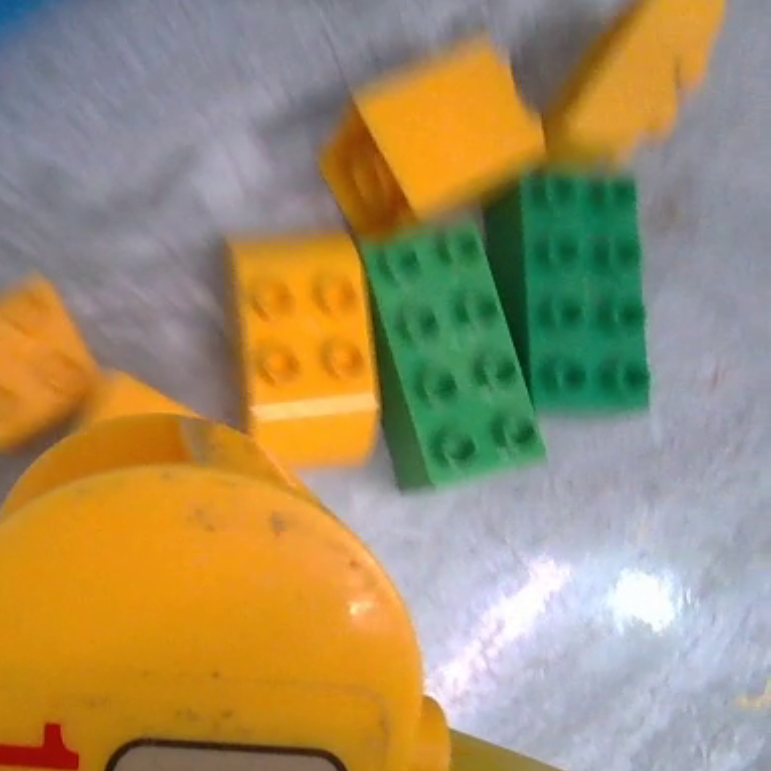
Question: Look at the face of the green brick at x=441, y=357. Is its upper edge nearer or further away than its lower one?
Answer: Further away

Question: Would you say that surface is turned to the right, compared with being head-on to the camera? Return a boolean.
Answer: True

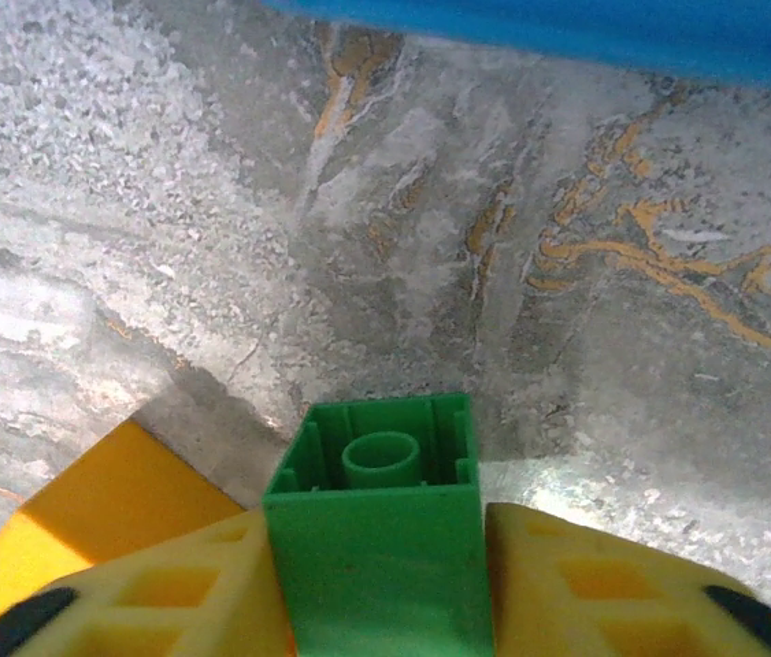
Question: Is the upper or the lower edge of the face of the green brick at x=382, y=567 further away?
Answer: Lower

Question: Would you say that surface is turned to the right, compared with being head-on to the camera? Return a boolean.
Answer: False

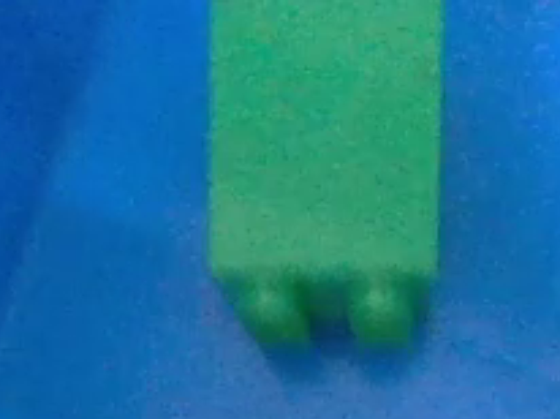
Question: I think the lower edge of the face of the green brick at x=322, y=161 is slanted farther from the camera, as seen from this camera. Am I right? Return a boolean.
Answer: False

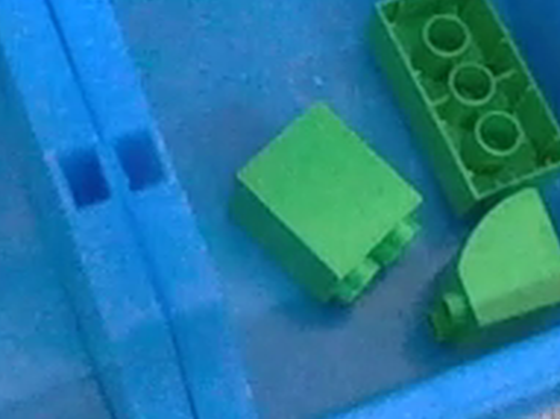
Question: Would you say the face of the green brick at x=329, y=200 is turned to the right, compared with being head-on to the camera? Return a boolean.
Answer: True

